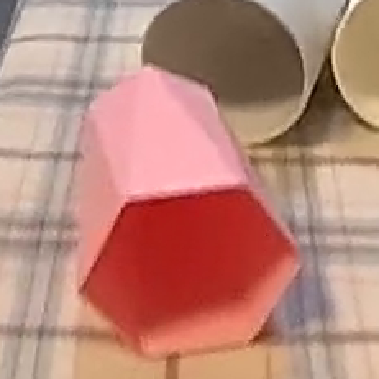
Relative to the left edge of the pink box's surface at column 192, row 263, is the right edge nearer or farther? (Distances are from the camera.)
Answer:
farther
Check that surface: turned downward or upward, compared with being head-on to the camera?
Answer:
down
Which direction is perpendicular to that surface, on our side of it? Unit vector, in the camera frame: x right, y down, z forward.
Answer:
(0.18, 0.51, -0.84)
